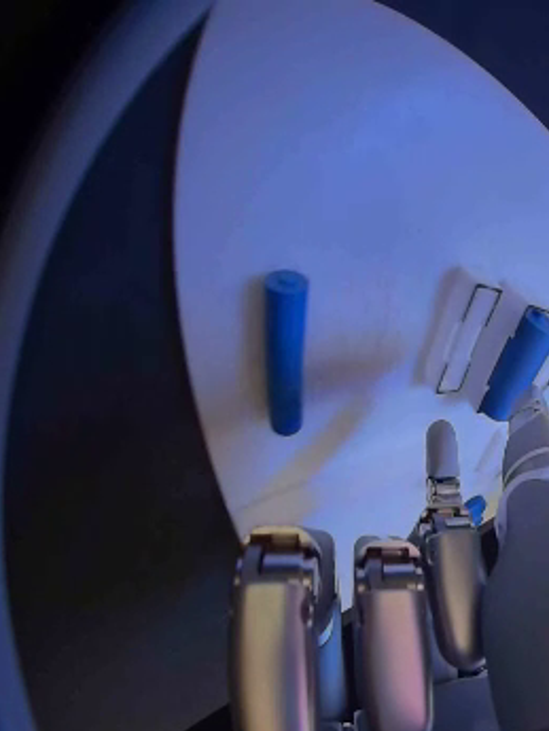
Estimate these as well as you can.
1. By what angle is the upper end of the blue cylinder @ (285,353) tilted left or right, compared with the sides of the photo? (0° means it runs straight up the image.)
0 deg
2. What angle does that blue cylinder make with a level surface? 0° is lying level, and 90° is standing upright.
0 deg
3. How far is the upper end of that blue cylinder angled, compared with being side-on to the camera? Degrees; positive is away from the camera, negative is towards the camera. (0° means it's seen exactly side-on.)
-35
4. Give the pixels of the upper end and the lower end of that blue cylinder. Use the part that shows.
(288,270) and (287,435)
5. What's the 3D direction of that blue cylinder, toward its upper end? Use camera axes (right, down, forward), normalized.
[-0.05, -0.82, -0.57]
